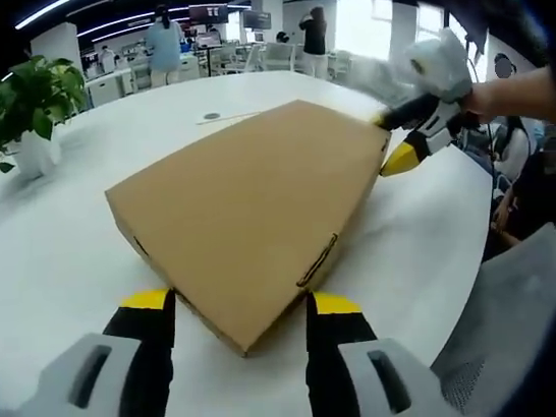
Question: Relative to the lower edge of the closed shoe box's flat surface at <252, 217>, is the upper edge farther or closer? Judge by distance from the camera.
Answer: Farther.

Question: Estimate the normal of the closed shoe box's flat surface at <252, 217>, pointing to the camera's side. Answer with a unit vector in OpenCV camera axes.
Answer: [0.10, -0.70, -0.71]

